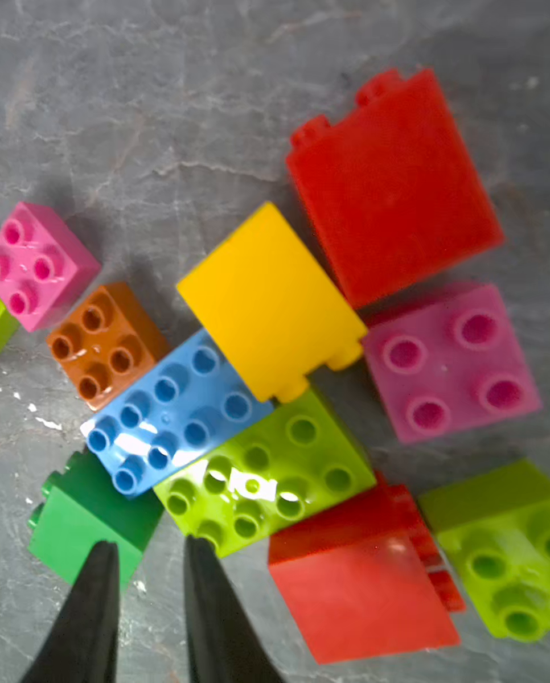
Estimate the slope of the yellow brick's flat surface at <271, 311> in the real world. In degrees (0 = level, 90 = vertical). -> 1 degree
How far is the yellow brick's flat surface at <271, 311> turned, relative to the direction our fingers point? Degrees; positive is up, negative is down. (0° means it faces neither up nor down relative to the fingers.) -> 15
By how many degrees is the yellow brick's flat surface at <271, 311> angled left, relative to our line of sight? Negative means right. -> 2
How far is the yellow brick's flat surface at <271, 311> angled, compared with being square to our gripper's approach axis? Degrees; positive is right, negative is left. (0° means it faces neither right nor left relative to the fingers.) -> -19
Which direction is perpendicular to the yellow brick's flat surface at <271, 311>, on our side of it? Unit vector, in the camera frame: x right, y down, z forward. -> x=-0.02, y=0.19, z=-0.98
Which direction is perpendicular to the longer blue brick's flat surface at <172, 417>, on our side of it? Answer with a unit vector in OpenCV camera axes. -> x=-0.09, y=0.15, z=-0.98
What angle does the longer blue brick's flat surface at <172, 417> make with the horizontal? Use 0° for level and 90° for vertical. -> 4 degrees
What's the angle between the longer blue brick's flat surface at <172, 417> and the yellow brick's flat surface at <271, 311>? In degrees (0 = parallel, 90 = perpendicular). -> 5 degrees
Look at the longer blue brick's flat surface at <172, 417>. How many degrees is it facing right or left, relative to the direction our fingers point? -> 24 degrees left
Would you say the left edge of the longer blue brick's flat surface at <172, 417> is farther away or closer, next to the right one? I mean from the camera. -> farther away
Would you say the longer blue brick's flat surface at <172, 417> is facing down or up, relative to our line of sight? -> down
